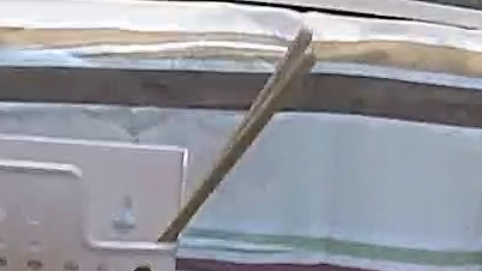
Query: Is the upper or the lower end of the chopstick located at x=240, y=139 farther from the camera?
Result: the lower end
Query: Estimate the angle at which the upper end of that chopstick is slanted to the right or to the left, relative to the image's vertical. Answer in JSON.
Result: {"direction": "right", "degrees": 36}
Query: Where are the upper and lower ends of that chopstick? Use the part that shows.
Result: x=316, y=35 and x=164, y=244
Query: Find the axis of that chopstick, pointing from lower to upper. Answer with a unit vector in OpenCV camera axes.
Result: (0.52, -0.72, -0.46)
